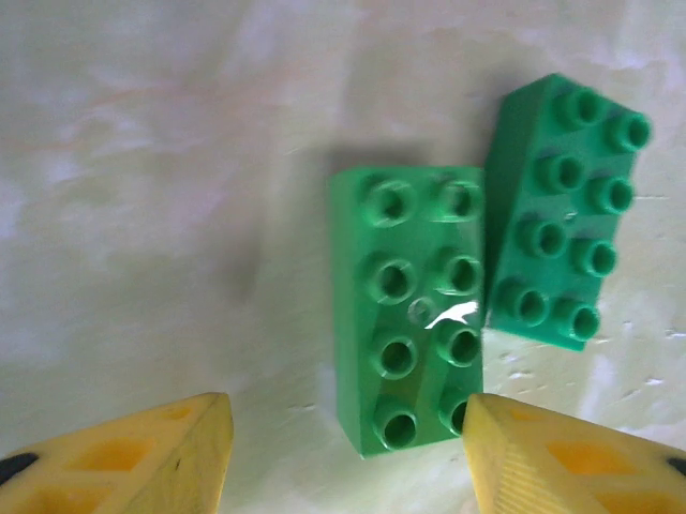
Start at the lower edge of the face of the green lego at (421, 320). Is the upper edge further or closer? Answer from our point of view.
Closer
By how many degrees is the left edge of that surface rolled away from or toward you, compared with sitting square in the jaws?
16° toward me
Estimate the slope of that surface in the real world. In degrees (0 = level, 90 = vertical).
3°
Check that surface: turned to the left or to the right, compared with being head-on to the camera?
To the right
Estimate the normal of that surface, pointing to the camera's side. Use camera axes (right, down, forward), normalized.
x=0.25, y=0.10, z=-0.96
